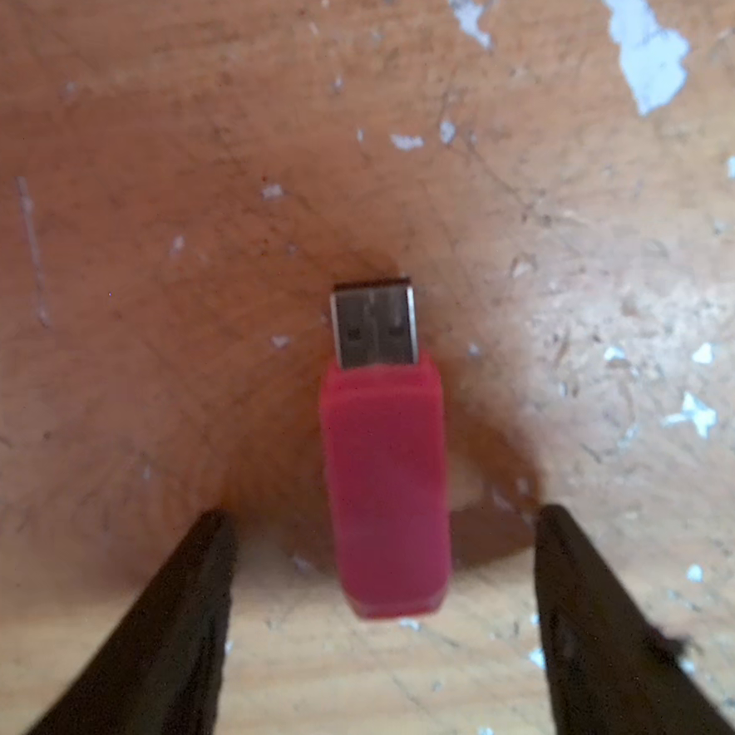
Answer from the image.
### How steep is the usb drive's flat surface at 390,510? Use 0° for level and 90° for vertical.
2°

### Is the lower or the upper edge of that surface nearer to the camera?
upper

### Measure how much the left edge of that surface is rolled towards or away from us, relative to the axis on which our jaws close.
3° towards

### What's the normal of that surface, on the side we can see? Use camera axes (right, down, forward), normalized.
[0.03, 0.45, -0.89]

